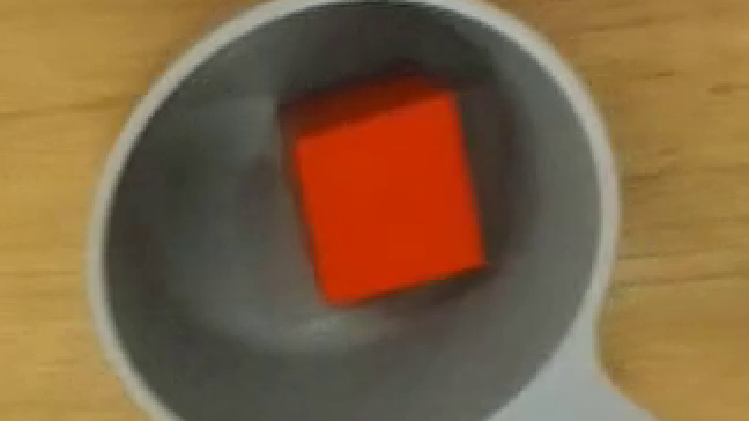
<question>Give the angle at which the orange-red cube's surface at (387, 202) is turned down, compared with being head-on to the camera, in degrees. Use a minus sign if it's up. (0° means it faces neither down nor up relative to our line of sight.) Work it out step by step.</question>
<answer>Normal (right, down, forward): x=0.09, y=0.26, z=-0.96
Result: 15</answer>
